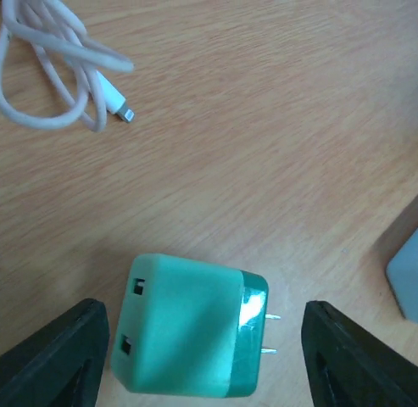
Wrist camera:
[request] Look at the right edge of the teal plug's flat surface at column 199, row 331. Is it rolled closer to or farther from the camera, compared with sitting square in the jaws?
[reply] Farther
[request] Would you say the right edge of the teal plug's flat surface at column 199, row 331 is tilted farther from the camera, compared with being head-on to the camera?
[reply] Yes
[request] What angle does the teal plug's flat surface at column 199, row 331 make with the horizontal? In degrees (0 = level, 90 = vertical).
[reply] 4 degrees
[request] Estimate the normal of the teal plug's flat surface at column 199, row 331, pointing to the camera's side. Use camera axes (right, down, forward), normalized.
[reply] (0.48, -0.18, -0.86)
